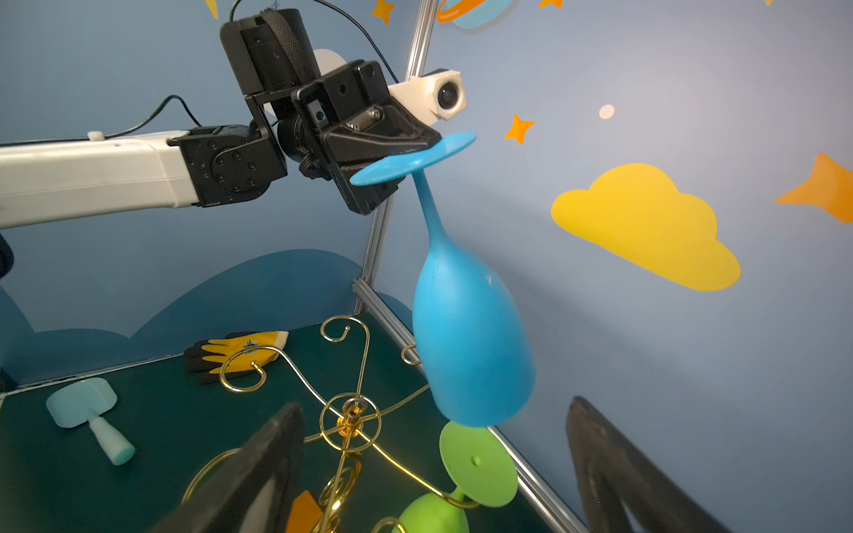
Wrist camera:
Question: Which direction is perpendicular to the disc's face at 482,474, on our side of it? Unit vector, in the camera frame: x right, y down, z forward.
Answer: x=0.34, y=-0.86, z=-0.38

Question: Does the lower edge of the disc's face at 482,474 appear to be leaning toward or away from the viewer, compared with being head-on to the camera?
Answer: toward

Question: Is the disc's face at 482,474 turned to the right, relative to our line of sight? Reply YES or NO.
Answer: YES

